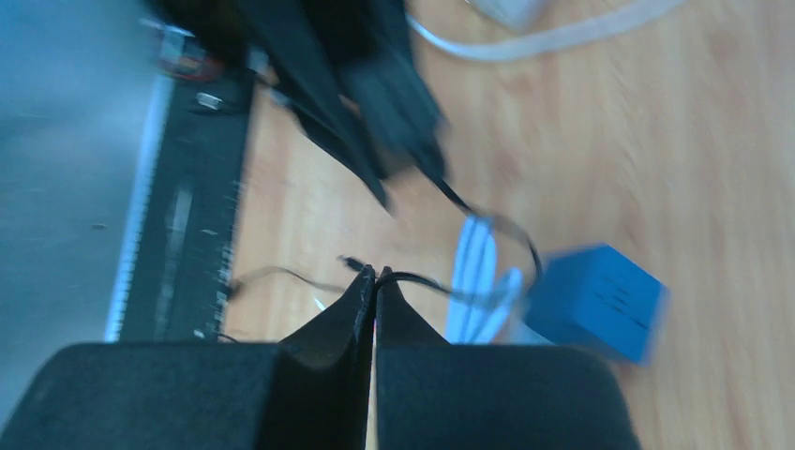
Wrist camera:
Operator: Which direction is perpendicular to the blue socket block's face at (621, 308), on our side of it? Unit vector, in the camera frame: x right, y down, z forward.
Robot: x=0.23, y=-0.20, z=-0.95
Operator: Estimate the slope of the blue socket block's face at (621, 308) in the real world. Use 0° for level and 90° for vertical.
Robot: 24 deg
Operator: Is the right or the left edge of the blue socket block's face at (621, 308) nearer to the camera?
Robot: left
